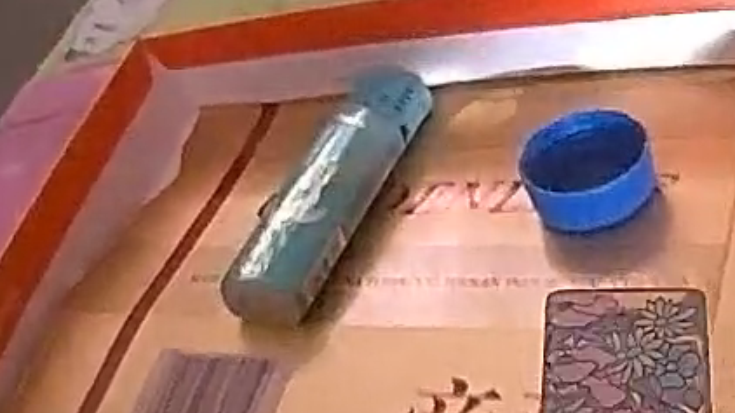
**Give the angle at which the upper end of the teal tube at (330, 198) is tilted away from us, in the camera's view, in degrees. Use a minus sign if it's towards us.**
36

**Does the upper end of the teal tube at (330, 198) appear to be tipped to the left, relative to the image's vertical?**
No

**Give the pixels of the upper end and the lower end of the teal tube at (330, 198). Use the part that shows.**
(415, 73) and (248, 325)

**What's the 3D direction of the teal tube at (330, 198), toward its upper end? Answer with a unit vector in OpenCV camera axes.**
(0.44, -0.69, 0.58)

